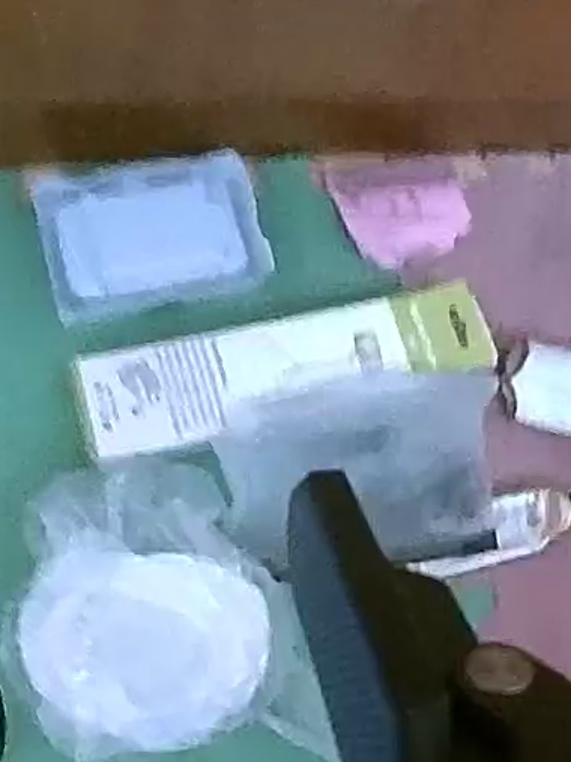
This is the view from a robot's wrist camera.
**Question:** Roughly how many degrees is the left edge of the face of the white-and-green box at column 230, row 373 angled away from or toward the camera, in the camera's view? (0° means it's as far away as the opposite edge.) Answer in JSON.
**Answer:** {"direction": "toward", "degrees": 13}

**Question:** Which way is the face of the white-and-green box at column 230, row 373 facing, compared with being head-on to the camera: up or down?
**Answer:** Up.

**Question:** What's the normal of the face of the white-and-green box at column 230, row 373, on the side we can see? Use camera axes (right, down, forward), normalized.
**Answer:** x=0.27, y=-0.29, z=-0.92

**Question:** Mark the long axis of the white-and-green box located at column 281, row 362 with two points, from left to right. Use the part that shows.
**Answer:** column 78, row 415 and column 482, row 303

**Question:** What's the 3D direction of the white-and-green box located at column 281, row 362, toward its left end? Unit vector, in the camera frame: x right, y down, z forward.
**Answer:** x=-0.90, y=0.25, z=-0.35

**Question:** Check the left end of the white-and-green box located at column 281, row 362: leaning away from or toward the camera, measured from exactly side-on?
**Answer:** Toward.

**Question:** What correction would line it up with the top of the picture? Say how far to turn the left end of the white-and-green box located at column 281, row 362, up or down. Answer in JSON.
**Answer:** {"turn": "up", "degrees": 15}

